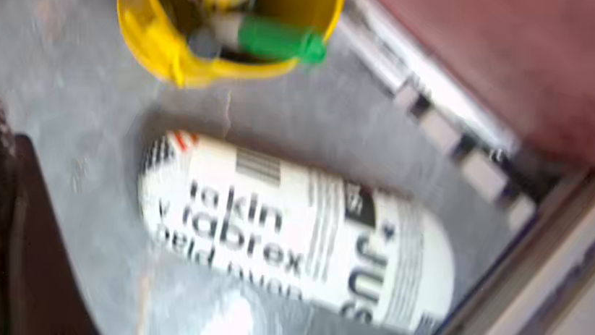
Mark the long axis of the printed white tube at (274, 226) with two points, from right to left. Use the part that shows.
(457, 289) and (138, 179)
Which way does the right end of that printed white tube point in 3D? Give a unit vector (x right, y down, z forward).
(0.90, 0.17, 0.39)
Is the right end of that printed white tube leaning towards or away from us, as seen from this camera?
Away
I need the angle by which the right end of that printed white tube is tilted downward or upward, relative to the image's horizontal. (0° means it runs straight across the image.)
19° down
